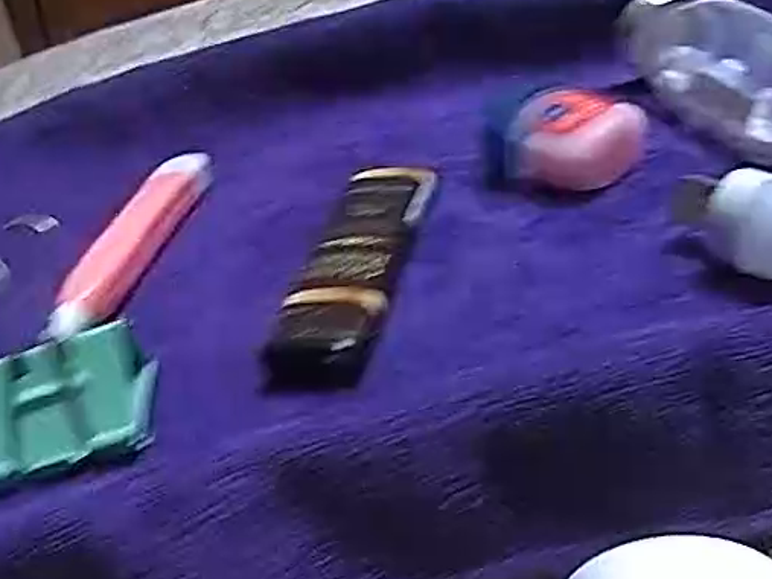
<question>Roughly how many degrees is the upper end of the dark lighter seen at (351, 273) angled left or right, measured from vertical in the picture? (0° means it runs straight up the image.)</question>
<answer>25 degrees right</answer>
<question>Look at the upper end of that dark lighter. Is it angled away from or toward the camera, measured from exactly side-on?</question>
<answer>Away</answer>
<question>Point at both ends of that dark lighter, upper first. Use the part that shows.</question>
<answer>(408, 157) and (299, 392)</answer>
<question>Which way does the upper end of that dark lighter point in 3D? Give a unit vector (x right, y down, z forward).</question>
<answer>[0.24, -0.60, 0.76]</answer>
